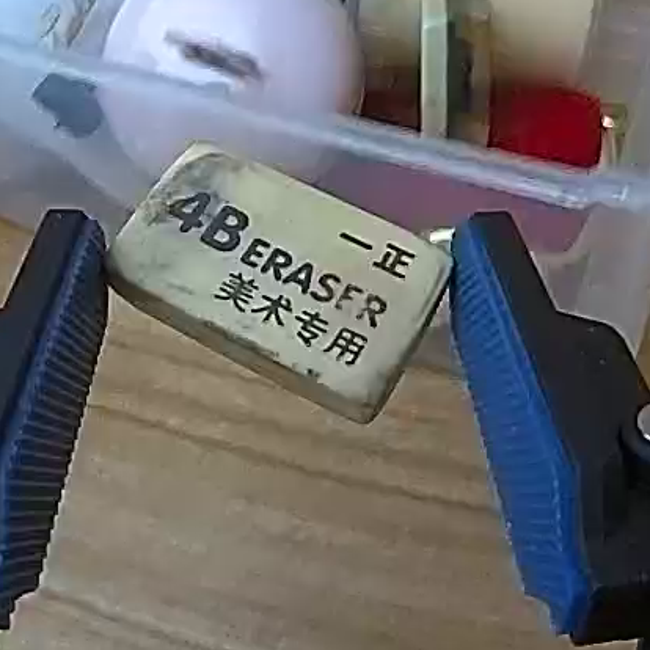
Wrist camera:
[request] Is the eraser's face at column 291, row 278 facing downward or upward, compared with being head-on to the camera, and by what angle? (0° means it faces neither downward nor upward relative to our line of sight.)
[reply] 22 degrees upward
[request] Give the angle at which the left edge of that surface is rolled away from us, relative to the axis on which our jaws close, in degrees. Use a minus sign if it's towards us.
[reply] 3
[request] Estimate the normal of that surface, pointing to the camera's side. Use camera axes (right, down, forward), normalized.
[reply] [0.00, -0.32, -0.95]
